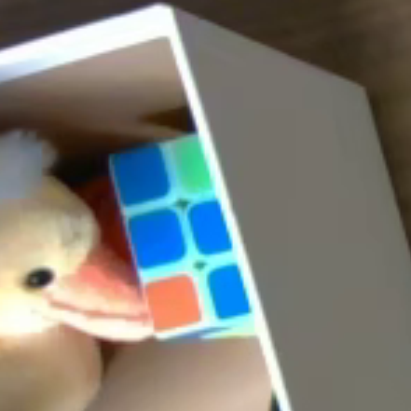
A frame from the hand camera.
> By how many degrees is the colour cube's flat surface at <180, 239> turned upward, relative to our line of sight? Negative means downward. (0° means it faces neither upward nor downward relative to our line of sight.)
3
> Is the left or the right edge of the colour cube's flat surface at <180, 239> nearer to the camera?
Right
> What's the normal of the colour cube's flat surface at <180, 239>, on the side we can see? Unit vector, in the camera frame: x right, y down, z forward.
x=-0.51, y=-0.08, z=-0.86
